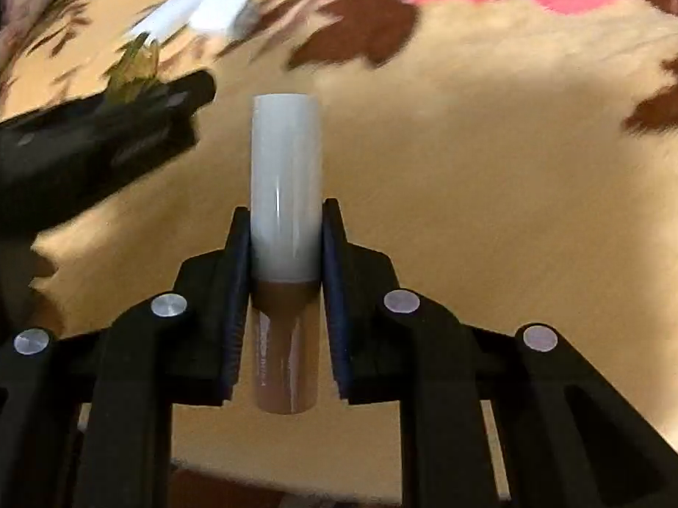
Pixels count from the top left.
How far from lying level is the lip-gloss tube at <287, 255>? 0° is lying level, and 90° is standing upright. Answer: 44 degrees
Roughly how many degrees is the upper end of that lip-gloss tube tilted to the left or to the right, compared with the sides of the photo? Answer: To the left by 1 degree
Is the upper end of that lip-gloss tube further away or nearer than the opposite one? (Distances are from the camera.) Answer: Nearer
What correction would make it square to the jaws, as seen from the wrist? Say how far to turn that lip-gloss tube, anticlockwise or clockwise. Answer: Turn it clockwise by 1 degree
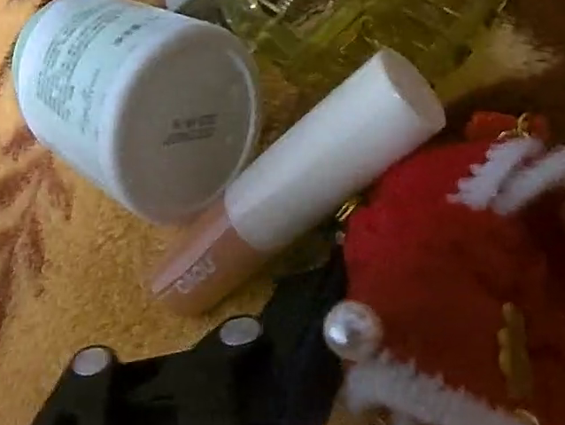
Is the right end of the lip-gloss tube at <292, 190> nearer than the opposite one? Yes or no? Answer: Yes
